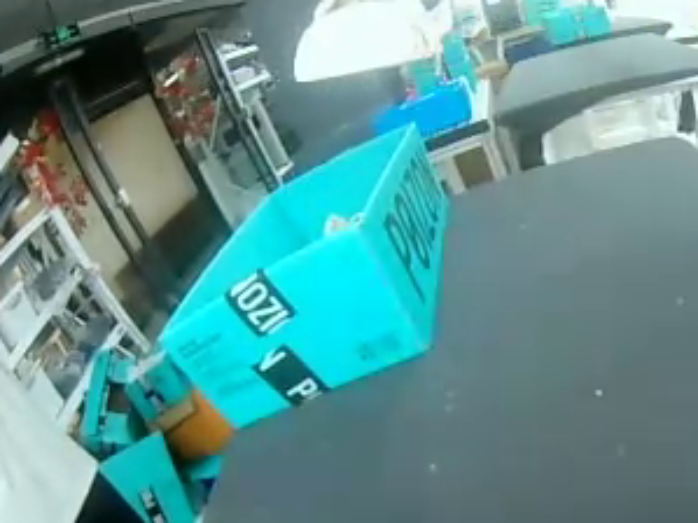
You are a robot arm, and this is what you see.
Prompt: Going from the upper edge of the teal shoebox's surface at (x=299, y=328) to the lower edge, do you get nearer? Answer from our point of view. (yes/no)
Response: no

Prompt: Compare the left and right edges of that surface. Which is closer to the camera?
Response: right

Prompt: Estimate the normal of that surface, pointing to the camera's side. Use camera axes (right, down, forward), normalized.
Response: (-0.18, 0.48, -0.86)

